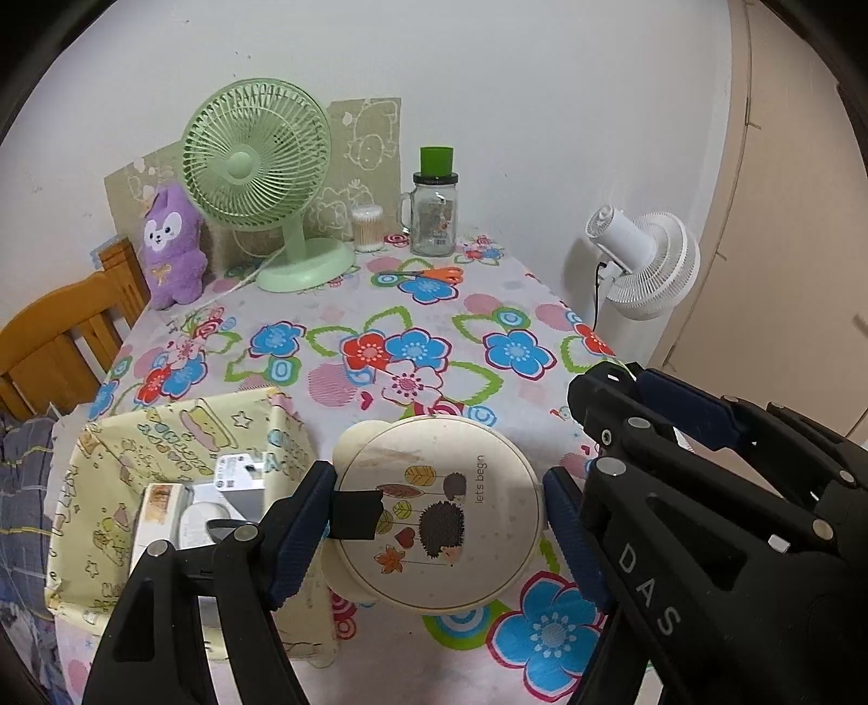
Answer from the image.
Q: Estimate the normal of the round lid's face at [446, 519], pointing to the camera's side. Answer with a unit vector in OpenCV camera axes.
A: x=0.01, y=-0.61, z=-0.79
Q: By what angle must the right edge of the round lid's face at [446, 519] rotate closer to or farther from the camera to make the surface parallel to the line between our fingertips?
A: 0°
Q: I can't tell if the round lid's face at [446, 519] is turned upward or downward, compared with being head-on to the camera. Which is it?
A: upward
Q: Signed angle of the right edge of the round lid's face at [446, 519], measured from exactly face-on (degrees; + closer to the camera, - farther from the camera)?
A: -3
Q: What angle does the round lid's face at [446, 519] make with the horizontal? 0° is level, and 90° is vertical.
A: 12°
